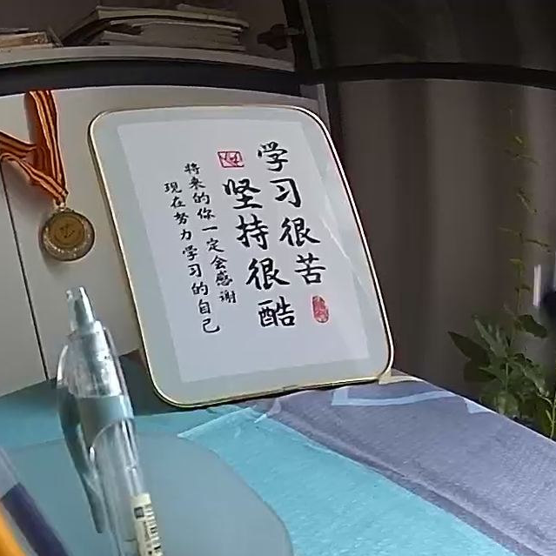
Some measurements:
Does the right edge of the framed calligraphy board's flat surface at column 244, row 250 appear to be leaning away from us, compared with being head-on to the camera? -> Yes
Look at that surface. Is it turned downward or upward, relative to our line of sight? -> Up
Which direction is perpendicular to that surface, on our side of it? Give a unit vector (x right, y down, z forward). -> (0.38, -0.29, -0.88)
